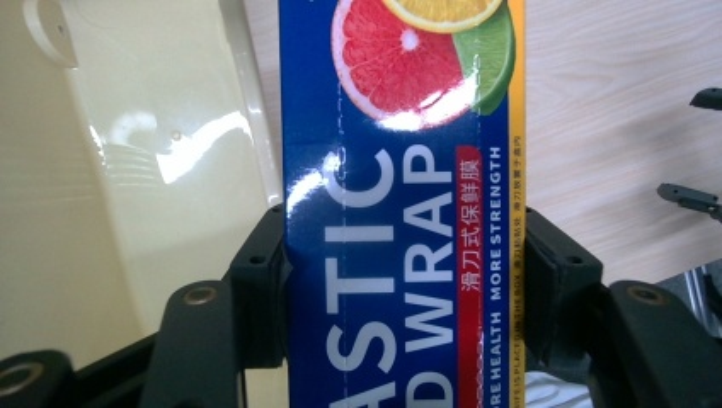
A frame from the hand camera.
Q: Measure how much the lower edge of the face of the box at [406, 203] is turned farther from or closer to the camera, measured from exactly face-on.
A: 0 deg
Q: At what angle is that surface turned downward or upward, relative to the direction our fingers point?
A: up by 17 deg
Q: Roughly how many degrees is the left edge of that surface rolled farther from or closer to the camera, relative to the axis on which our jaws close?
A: closer by 2 deg
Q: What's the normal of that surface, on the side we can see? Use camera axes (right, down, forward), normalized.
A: (0.03, 0.01, -1.00)
